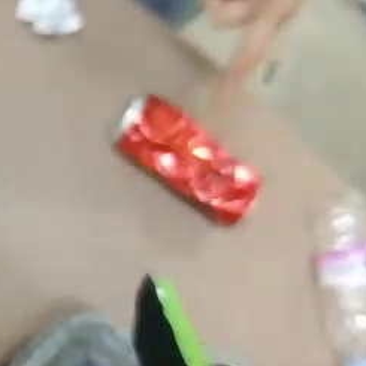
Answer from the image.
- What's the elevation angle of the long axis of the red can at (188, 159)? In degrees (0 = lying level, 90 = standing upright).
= 0°
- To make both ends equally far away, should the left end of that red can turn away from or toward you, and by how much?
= Turn it away from me by 8°
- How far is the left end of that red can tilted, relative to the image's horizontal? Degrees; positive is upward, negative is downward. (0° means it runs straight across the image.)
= 39
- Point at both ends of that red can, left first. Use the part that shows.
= (126, 110) and (248, 210)
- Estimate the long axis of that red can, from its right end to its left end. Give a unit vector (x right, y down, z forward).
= x=-0.77, y=-0.62, z=-0.16
